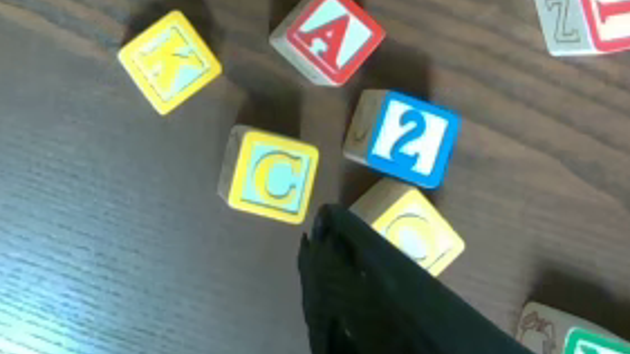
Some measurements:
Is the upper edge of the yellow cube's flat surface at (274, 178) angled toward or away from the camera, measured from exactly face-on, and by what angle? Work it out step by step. Normal (right, down, forward): [0.28, 0.13, -0.95]
Result: 8° toward the camera
